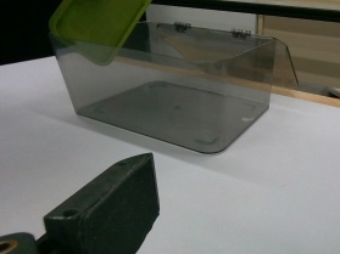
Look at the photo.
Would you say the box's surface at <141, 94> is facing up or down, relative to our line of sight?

down

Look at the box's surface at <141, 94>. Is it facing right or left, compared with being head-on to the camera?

left

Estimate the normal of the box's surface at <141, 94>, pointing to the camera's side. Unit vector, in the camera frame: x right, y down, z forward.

(-0.63, 0.43, -0.65)

